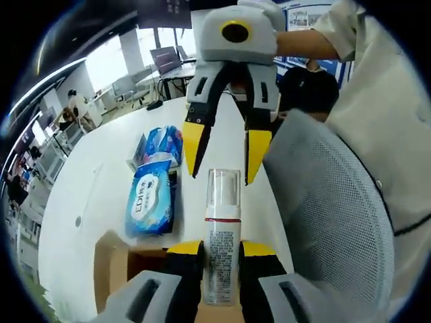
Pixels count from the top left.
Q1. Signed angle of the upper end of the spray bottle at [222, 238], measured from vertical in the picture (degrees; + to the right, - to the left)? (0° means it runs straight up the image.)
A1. 2

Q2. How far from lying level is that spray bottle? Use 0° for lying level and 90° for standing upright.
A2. 17 deg

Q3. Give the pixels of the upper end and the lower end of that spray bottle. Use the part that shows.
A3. [224, 169] and [220, 305]

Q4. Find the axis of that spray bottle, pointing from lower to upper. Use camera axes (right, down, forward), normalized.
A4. (0.04, -0.90, 0.43)

